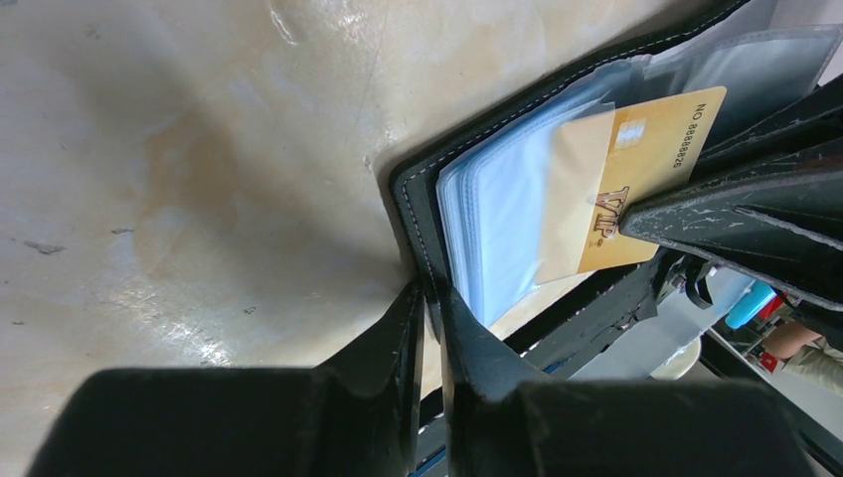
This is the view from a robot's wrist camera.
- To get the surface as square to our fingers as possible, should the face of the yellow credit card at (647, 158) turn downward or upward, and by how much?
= Turn it upward by 1°
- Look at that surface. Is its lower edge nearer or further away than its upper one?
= Further away
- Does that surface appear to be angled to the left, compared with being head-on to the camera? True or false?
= False
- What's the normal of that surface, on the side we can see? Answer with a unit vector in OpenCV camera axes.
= [0.07, 0.78, -0.63]
